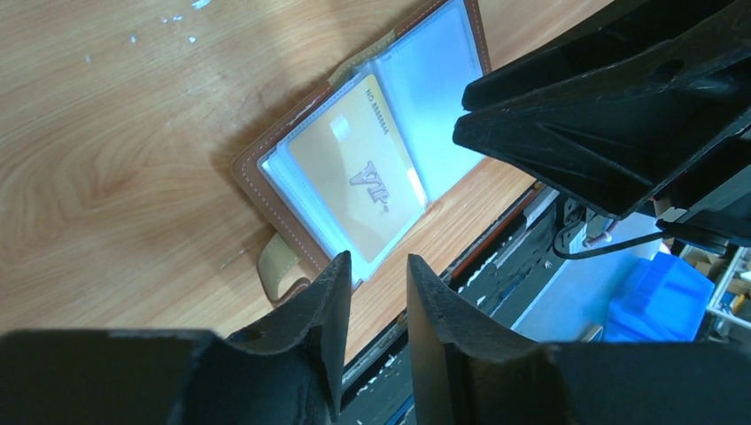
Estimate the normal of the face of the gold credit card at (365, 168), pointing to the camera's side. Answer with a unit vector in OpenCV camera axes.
x=0.64, y=0.30, z=-0.71
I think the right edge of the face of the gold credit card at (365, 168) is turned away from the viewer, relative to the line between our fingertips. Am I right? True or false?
true
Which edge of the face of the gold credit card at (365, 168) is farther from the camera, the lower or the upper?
lower
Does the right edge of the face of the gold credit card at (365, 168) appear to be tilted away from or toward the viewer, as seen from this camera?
away
